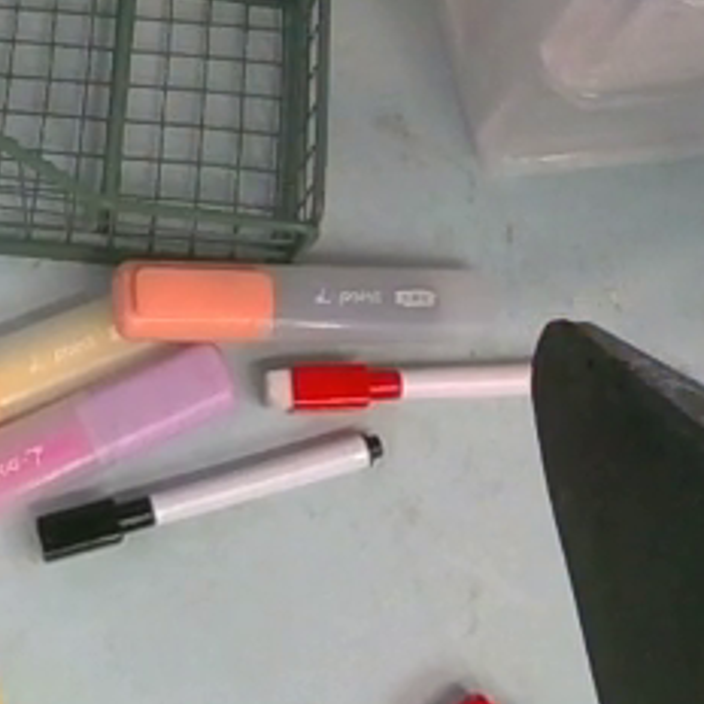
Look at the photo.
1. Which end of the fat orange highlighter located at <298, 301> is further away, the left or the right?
The right end.
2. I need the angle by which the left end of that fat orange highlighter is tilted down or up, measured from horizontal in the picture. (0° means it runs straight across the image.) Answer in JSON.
{"direction": "none", "degrees": 0}
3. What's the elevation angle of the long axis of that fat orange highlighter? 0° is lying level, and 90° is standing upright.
14 degrees.
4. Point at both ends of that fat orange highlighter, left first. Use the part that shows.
<113, 301> and <487, 302>
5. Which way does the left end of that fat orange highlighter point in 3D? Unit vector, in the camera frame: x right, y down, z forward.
x=-0.90, y=0.02, z=-0.44
